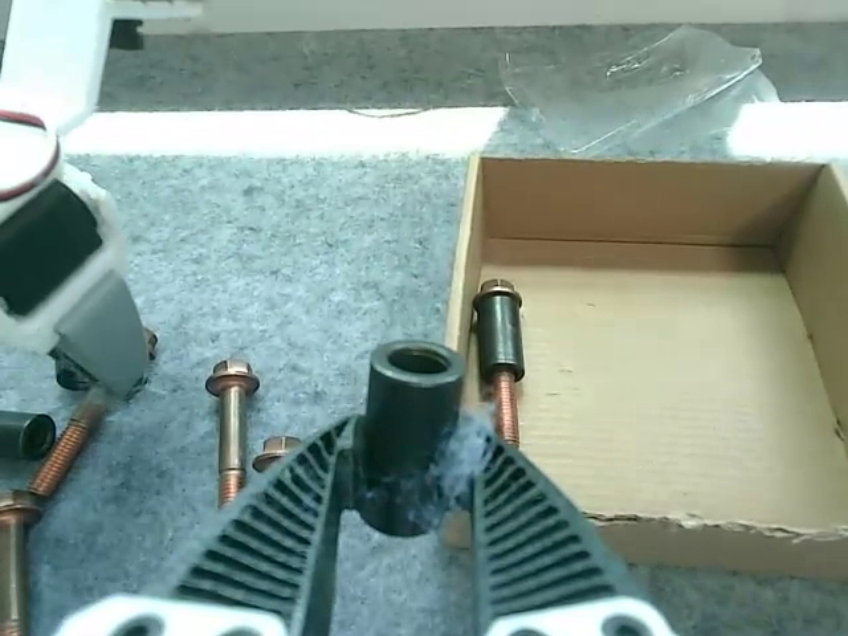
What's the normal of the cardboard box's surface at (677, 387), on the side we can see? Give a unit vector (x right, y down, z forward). x=-0.07, y=-0.61, z=-0.79
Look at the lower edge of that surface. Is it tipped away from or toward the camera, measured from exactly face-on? Toward
